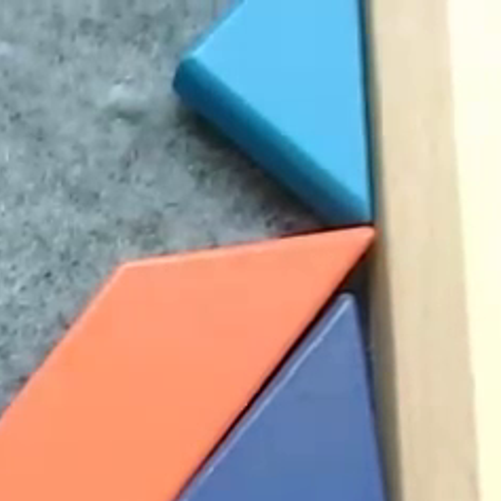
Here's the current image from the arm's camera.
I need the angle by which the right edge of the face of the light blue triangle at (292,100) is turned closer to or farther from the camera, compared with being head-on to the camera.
Farther from the camera by 15 degrees
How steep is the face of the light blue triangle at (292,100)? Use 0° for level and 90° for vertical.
3 degrees
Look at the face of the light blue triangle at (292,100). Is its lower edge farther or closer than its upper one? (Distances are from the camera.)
Closer
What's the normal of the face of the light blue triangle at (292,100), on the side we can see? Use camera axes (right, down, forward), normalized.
[0.21, -0.33, -0.92]
